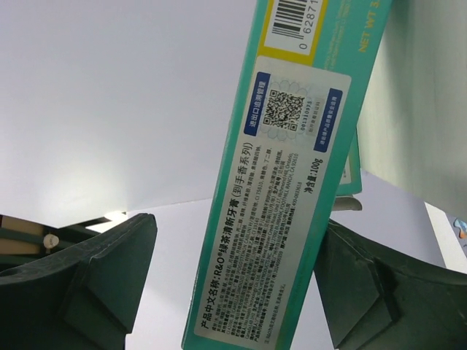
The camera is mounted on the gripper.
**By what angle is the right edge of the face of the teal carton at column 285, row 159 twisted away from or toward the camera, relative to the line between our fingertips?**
2 deg toward the camera

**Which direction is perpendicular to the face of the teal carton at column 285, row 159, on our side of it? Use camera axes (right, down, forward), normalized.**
(-0.03, 0.17, -0.98)

